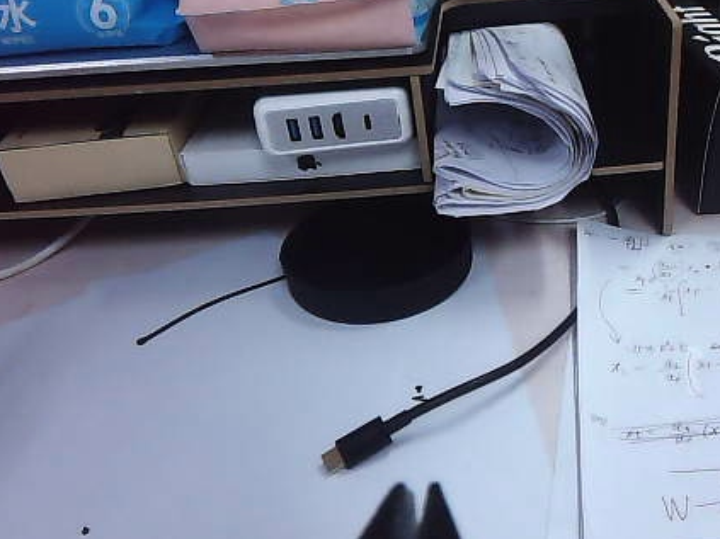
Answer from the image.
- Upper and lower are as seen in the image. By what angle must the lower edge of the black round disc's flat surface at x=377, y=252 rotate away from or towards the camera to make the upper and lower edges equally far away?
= turn it 56 degrees away from the camera
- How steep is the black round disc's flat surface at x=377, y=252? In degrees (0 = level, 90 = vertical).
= 1 degree
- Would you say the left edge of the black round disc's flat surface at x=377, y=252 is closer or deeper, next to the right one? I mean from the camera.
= deeper
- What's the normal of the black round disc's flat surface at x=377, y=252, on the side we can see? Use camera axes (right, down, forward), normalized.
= (-0.16, -0.81, -0.57)
